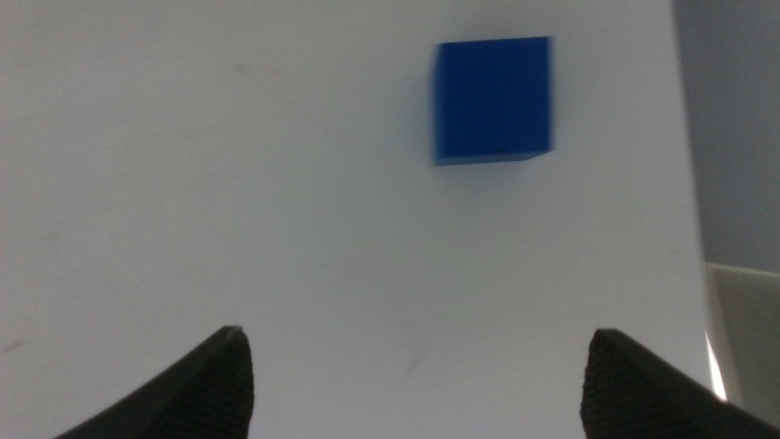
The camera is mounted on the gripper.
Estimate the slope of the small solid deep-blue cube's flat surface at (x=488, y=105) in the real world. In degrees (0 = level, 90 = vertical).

1 degree

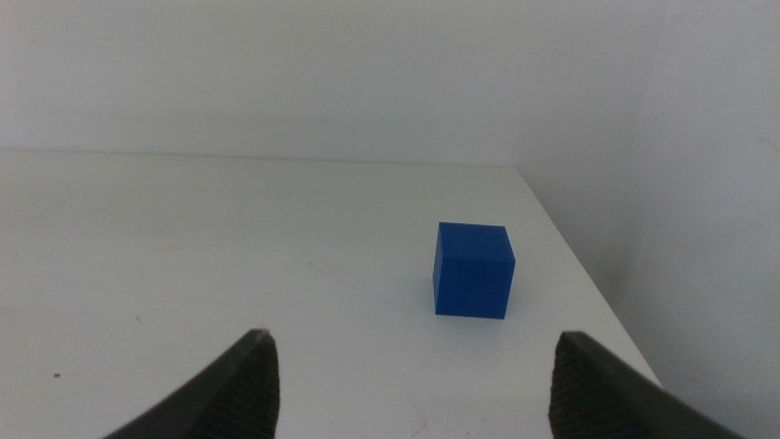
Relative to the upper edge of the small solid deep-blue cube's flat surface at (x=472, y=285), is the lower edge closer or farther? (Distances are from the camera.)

farther

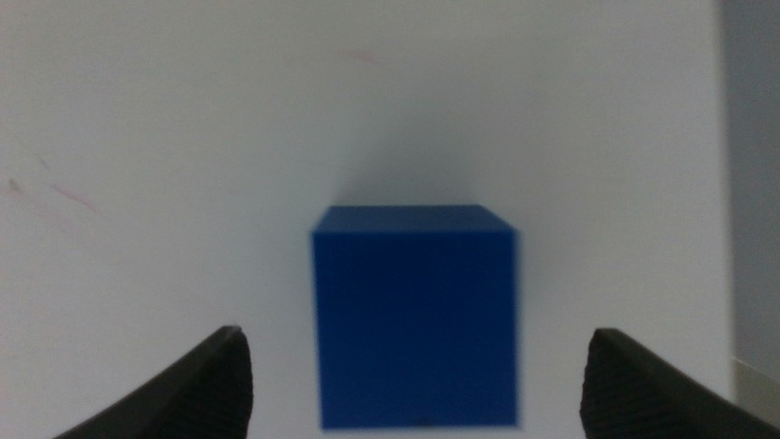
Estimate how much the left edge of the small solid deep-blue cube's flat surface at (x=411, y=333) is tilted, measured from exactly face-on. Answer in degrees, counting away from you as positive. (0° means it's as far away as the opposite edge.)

-3

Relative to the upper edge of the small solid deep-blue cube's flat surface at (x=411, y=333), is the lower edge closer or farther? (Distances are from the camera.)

farther

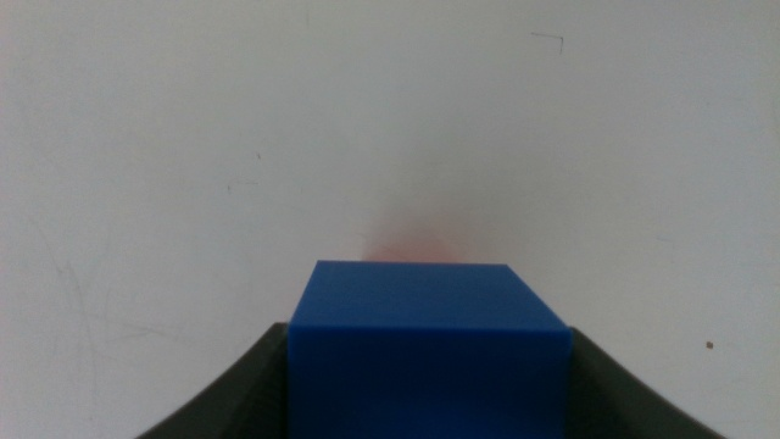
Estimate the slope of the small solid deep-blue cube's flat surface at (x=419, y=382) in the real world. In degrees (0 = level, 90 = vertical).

5 degrees

